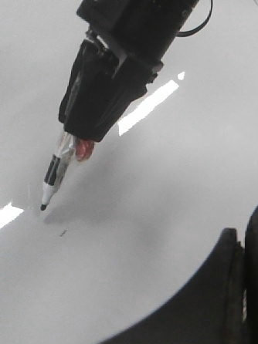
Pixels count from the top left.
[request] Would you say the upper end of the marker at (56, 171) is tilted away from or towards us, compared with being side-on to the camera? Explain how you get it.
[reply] Ends: upper (71, 133); lower (41, 210)
Axis, lower to upper (right, down, forward): [0.35, -0.77, -0.53]
Result: Towards
